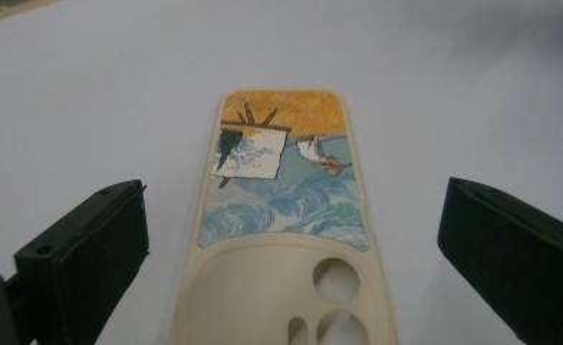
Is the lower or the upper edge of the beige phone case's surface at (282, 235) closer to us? the lower edge
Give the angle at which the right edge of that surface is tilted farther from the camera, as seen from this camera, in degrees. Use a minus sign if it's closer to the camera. 1
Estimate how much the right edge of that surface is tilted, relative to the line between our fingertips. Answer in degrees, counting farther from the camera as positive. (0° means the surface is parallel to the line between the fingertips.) -2
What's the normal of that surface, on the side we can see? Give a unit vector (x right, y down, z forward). [0.01, -0.64, -0.76]
